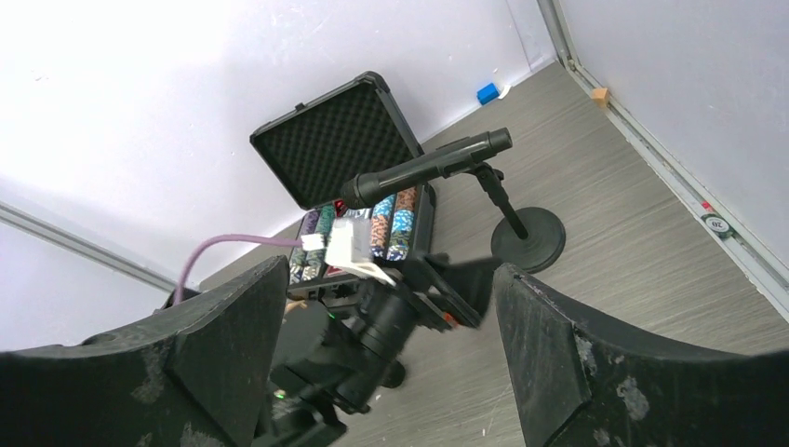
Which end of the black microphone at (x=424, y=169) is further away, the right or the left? Left
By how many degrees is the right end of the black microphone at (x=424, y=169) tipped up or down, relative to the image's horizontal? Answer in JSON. {"direction": "up", "degrees": 20}
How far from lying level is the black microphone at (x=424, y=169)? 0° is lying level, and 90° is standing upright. 3°
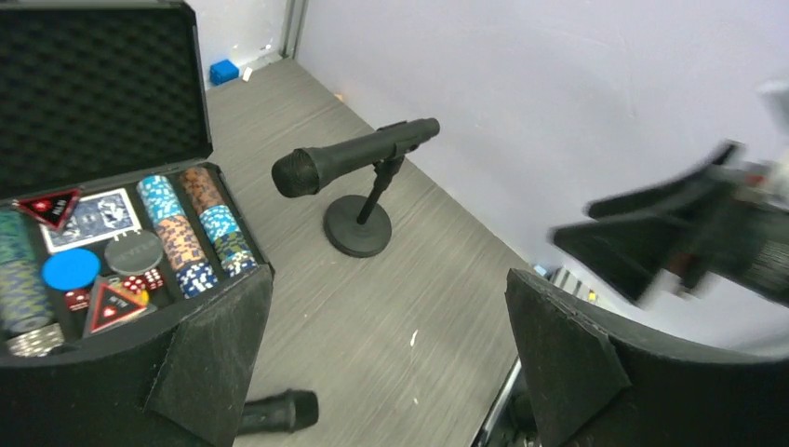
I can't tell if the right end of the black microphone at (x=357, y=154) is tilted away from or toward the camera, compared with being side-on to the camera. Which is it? Away
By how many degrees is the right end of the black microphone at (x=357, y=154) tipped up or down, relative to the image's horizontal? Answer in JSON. {"direction": "up", "degrees": 20}
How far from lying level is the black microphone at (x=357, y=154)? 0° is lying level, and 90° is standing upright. 4°
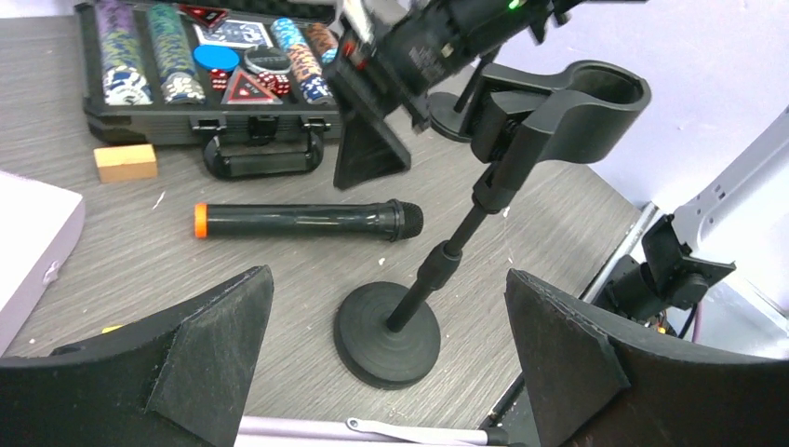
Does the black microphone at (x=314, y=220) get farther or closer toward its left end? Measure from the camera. Closer
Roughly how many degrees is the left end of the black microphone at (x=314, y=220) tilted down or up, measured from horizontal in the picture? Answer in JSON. {"direction": "none", "degrees": 0}
